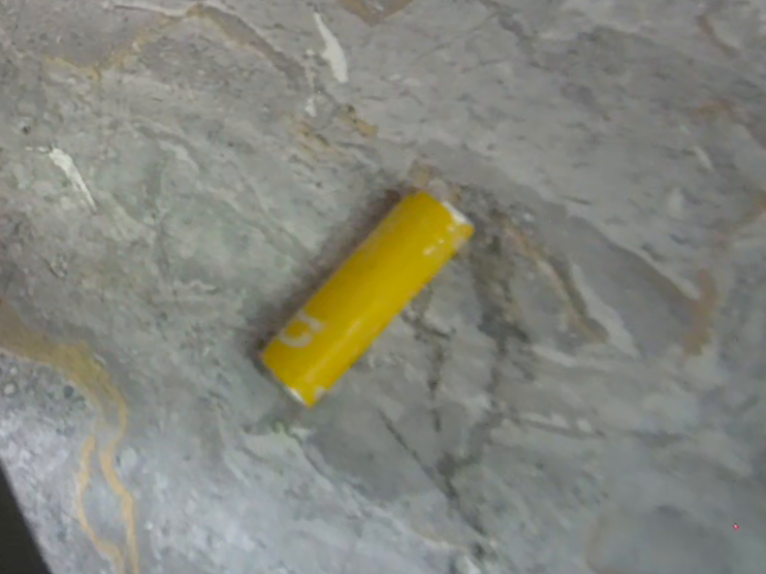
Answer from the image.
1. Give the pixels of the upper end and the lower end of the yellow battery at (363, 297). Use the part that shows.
(447, 204) and (283, 386)
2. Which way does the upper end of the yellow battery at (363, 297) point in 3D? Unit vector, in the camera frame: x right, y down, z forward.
(0.63, -0.76, 0.19)
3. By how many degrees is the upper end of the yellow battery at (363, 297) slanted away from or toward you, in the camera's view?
Away by 10 degrees
